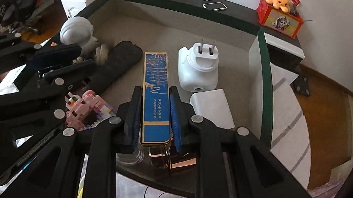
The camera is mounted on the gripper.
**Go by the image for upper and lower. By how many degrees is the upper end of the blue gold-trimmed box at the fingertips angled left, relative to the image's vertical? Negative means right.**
1

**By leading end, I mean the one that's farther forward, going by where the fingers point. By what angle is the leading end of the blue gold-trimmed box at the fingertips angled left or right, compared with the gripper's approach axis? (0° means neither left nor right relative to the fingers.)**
0°

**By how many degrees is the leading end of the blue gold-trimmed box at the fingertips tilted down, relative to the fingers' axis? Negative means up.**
-26

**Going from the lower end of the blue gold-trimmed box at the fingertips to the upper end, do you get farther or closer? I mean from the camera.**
farther

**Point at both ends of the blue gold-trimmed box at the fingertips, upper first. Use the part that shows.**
(155, 52) and (156, 145)

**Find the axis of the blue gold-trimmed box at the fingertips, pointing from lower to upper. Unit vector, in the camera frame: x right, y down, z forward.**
(-0.10, -0.85, 0.52)

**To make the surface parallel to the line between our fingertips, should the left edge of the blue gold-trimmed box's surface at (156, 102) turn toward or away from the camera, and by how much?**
turn it 2° away from the camera

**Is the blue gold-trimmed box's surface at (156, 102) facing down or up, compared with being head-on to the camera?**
up

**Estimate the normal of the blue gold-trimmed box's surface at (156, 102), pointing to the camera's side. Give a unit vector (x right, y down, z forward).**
(0.16, -0.52, -0.84)

